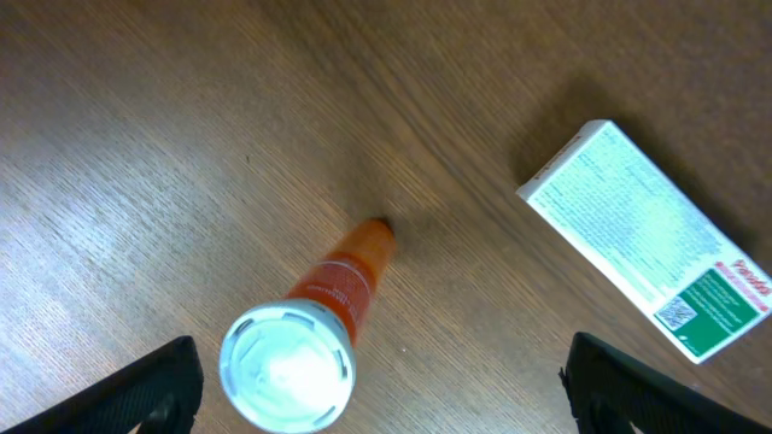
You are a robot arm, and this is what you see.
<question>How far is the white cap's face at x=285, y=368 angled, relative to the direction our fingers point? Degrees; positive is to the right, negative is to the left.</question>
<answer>-7</answer>
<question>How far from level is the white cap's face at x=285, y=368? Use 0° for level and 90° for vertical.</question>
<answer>1°</answer>
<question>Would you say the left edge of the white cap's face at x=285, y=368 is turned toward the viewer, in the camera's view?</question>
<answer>No</answer>
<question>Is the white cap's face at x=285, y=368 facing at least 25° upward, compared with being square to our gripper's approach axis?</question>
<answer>No</answer>
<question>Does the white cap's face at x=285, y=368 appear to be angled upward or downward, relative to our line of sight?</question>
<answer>Down</answer>
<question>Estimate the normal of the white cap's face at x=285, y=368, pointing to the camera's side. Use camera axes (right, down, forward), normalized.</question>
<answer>(-0.12, 0.17, -0.98)</answer>
